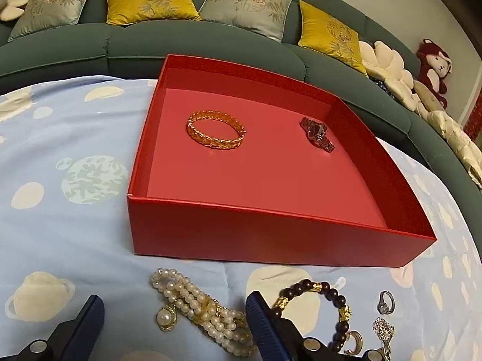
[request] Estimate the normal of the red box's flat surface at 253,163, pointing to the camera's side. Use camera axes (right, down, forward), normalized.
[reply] [0.29, -0.70, -0.65]
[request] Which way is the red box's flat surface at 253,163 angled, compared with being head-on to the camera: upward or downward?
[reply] Up
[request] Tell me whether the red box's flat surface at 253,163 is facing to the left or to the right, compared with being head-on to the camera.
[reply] Right
